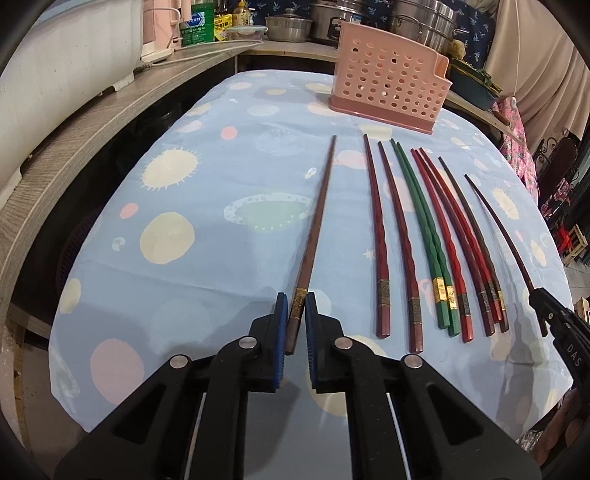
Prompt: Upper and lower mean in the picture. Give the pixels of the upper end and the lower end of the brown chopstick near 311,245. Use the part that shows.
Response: 334,135 and 285,354

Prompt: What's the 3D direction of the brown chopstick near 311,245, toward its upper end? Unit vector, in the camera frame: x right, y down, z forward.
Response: (0.22, -0.79, 0.57)

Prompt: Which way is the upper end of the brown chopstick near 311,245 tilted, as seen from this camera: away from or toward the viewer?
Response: Away from the viewer.

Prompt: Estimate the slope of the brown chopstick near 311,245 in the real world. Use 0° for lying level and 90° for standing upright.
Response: 1°.

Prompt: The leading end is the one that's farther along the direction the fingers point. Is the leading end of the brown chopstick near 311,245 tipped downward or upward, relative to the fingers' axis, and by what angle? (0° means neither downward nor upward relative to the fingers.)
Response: Upward by 39°.

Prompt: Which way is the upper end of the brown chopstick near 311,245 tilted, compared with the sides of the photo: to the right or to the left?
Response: To the right.

